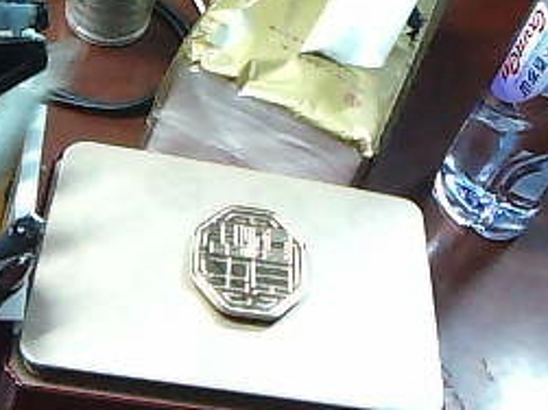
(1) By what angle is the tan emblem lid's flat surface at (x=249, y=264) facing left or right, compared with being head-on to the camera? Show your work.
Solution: Normal (right, down, forward): [0.26, -0.51, -0.82]
Result: Right by 16°.
